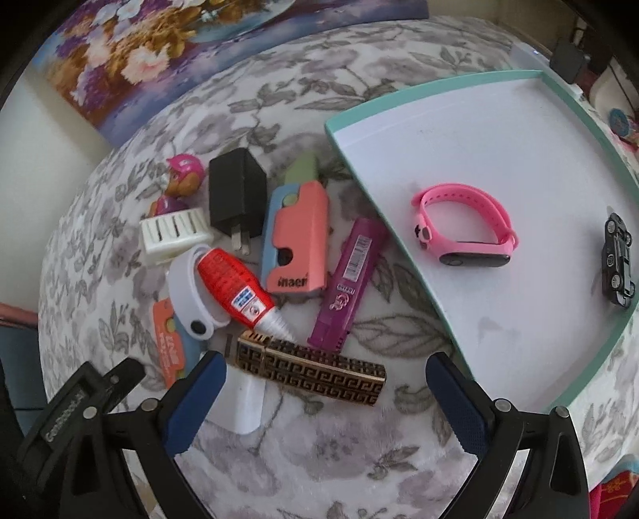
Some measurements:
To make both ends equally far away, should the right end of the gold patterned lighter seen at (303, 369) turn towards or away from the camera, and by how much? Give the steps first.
Ends: right (383, 388); left (224, 343)
Axis, left to right (right, down, forward): [0.96, 0.25, -0.09]
Result: turn it away from the camera by 2 degrees
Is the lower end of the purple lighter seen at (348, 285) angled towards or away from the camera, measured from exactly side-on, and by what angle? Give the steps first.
Ends: lower (320, 349); upper (376, 219)
Axis, upper to lower (right, down, forward): [-0.40, 0.90, -0.14]
Result: towards the camera by 6 degrees
